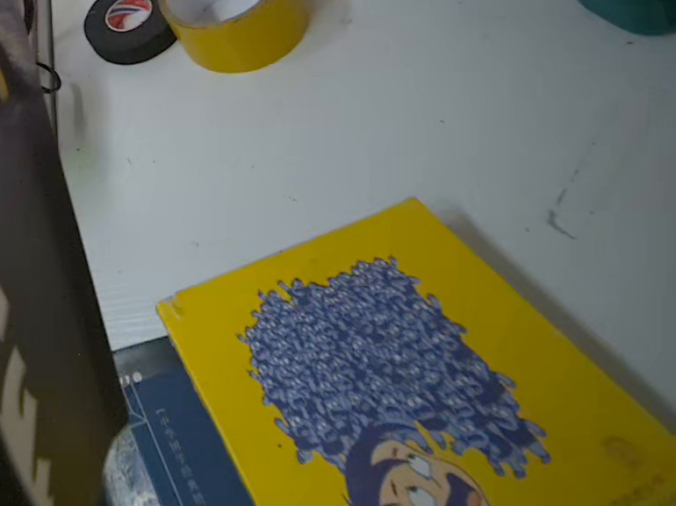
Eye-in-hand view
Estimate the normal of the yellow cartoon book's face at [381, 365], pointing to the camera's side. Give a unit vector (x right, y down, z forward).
x=-0.10, y=-0.50, z=-0.86
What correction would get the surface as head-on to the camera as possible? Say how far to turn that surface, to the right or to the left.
turn it right by 4°
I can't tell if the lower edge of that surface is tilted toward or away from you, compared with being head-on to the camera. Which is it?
toward
